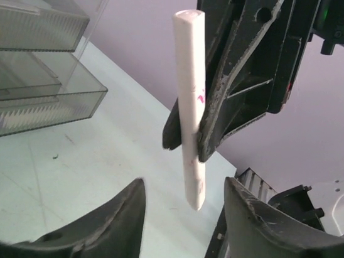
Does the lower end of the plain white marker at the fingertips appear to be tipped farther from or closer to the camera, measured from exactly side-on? Farther
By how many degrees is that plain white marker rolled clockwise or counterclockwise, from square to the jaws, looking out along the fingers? 1° CCW
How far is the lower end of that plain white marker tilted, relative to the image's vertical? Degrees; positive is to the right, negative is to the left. 0
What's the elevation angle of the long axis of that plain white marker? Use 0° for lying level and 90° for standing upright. 53°
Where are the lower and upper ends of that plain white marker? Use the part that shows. column 192, row 210 and column 190, row 10
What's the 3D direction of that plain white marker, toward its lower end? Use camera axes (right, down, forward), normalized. x=0.05, y=0.83, z=0.55
